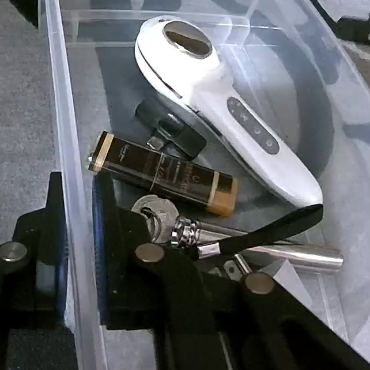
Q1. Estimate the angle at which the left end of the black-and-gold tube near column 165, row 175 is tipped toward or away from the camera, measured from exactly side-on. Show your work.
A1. Ends: left column 92, row 149; right column 238, row 200
Axis, right to left (right, down, forward): [-0.92, -0.33, -0.20]
Result: 9° toward.

